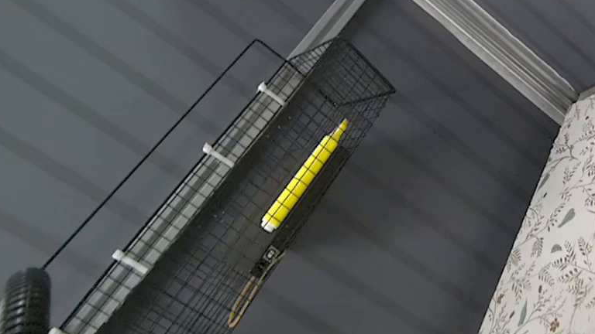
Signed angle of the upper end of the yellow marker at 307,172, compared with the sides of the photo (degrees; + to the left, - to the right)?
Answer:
-37
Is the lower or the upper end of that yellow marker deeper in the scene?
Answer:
upper
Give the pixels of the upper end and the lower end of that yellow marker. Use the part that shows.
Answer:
347,120 and 265,230
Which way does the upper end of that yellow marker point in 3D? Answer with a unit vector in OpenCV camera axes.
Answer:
(0.58, -0.77, 0.26)
